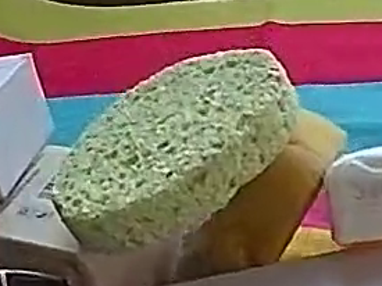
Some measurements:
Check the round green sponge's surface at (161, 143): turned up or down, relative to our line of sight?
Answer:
Up
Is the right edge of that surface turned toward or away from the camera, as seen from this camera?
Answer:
Toward
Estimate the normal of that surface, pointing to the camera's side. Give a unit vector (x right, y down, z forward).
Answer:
x=-0.49, y=-0.76, z=-0.43
